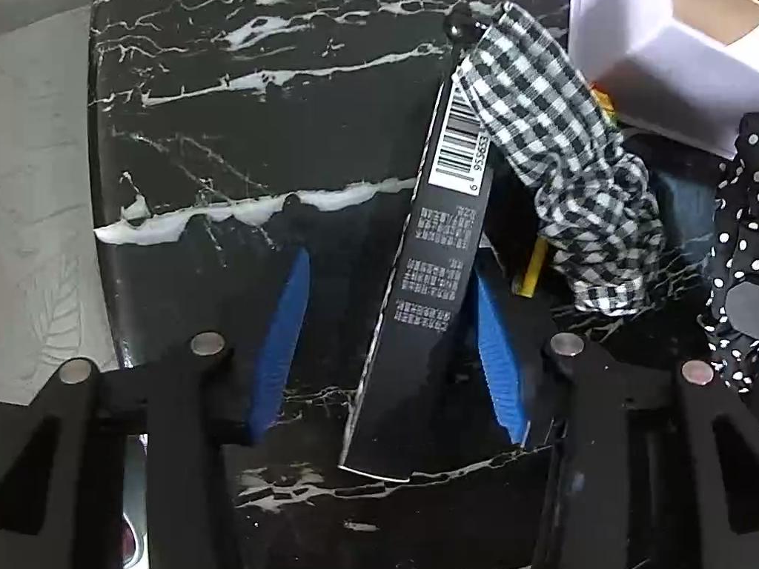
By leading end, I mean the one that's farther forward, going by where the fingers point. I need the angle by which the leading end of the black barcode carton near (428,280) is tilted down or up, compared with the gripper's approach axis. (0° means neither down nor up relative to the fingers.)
Up by 62°
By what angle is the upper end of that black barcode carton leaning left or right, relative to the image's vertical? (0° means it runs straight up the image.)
Right by 14°
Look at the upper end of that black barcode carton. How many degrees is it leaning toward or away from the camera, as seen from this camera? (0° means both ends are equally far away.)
Toward by 4°
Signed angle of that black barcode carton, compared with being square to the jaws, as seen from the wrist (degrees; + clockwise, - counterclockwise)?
15
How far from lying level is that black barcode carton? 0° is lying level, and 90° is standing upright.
2°
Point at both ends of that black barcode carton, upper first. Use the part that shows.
(471,78) and (374,478)
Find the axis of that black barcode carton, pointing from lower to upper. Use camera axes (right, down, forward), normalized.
[0.23, -0.97, -0.09]
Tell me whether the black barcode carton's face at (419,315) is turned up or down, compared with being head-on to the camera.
Down
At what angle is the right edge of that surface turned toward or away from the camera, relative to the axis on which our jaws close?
Away by 3°
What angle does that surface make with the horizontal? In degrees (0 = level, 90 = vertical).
3°
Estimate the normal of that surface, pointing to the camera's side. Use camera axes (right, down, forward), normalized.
[0.06, 0.12, -0.99]
